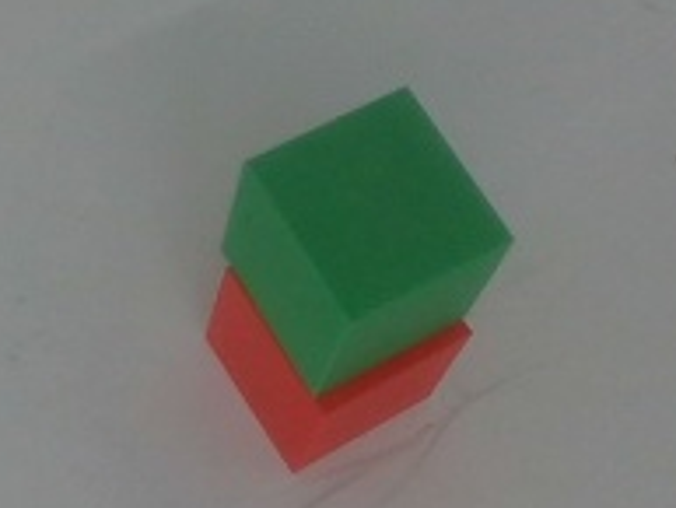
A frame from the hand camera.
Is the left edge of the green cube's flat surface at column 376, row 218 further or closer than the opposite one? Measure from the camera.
closer
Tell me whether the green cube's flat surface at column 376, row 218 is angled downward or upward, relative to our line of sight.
upward
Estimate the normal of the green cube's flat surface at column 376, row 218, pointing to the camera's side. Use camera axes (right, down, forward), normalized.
x=0.19, y=-0.38, z=-0.90
